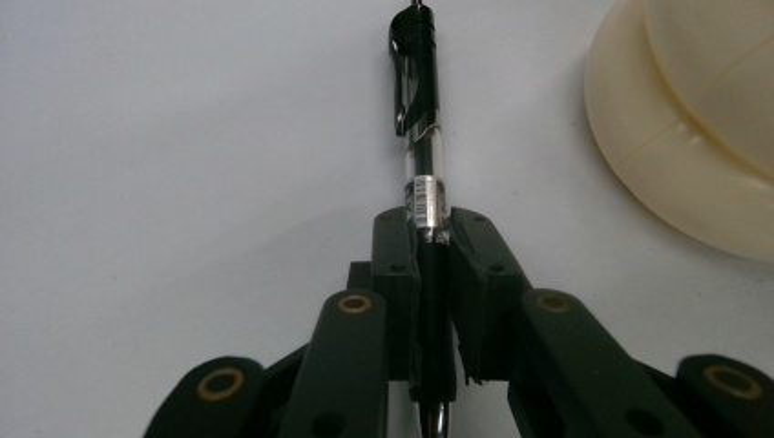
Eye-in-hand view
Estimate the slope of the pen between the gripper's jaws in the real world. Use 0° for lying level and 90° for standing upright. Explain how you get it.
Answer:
Ends: upper column 410, row 3; lower column 441, row 436
Axis, lower to upper (right, down, forward): x=-0.03, y=-0.93, z=0.37
Up: x=0.00, y=-0.34, z=-0.94
Result: 2°.
